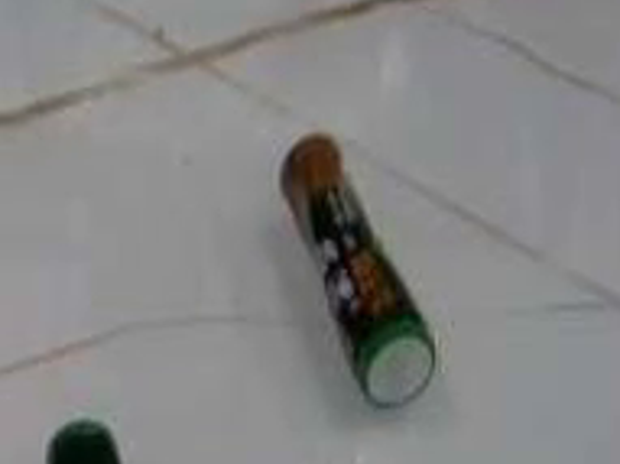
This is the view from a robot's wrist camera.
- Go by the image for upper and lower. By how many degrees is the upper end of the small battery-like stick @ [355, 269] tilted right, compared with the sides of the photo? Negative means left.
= -24
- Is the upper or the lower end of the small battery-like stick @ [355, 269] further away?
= the upper end
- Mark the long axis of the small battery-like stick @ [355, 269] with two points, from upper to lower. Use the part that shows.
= [299, 143] and [410, 396]
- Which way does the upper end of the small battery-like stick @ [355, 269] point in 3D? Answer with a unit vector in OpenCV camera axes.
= x=-0.30, y=-0.54, z=0.78
